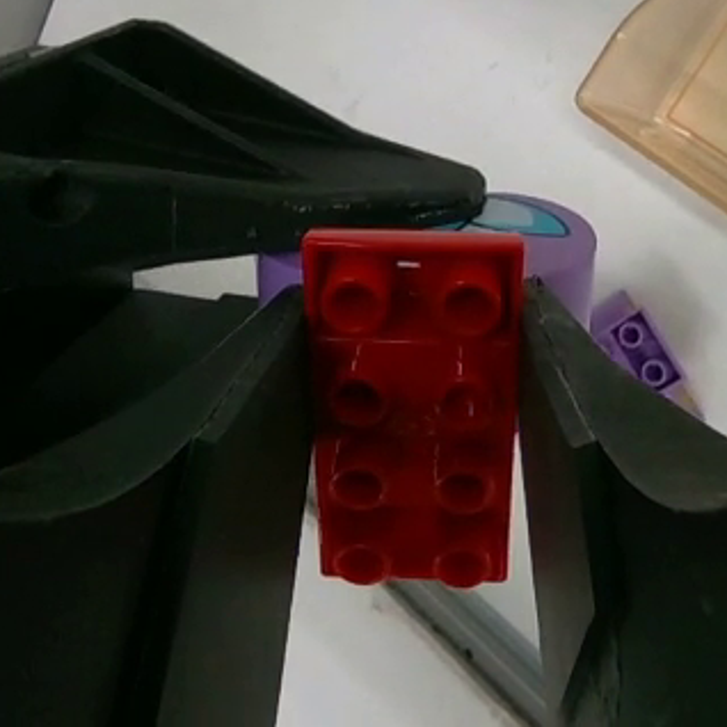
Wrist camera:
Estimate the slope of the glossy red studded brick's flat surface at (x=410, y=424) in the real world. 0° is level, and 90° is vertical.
41°
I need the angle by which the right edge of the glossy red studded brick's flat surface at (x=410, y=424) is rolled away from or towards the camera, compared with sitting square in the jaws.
1° away from the camera
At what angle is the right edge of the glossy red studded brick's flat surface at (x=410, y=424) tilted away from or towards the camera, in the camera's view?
1° towards the camera
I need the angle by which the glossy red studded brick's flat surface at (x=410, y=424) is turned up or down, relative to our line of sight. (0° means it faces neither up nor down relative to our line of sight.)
34° down
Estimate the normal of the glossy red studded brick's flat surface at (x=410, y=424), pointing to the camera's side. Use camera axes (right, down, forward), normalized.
[-0.07, 0.50, -0.86]
